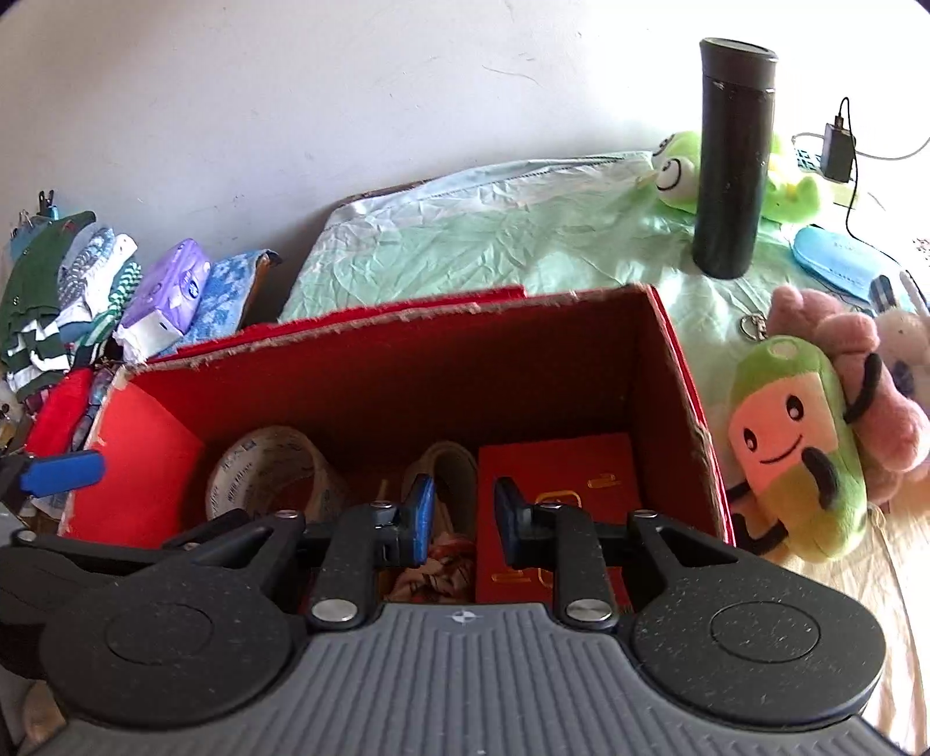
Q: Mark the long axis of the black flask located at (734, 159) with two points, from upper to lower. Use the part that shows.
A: (737, 41) and (717, 278)
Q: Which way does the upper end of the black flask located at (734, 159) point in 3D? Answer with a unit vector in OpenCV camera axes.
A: (-0.23, -0.61, -0.76)
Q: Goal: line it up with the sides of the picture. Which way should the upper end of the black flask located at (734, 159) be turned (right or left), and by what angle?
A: turn it left by 5 degrees
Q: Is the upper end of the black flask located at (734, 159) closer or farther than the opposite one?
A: closer
